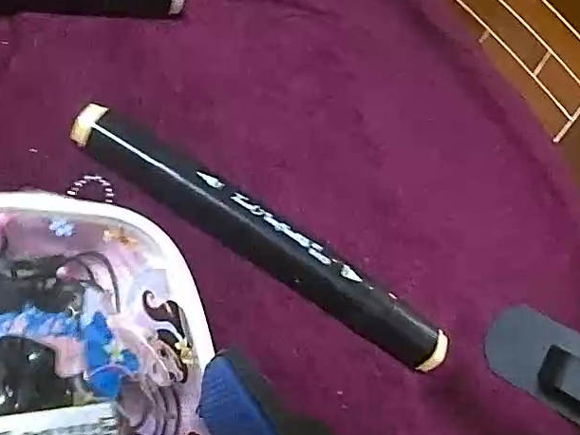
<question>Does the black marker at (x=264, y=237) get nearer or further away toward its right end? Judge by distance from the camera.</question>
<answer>further away</answer>
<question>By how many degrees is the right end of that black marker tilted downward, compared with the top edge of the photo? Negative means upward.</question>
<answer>34</answer>
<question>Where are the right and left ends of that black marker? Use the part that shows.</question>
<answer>(x=441, y=364) and (x=76, y=117)</answer>
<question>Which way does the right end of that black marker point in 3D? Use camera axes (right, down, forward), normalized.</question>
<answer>[0.83, 0.54, 0.15]</answer>
